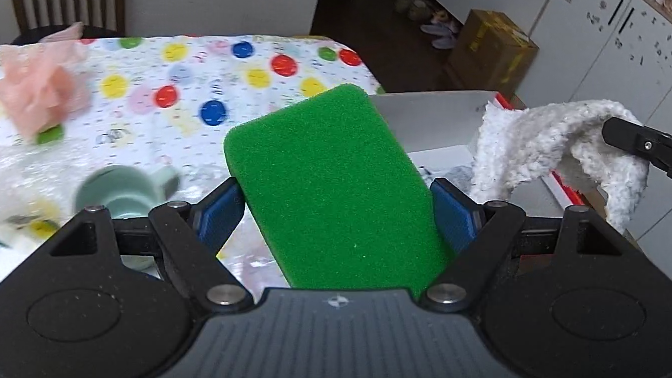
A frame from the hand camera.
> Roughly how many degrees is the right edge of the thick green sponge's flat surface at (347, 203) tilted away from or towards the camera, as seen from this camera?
7 degrees away
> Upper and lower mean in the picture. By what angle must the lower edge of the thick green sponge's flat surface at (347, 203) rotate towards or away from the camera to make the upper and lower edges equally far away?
turn it 14 degrees away from the camera
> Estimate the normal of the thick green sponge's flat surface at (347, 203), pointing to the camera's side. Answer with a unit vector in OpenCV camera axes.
(0.09, -0.28, -0.95)
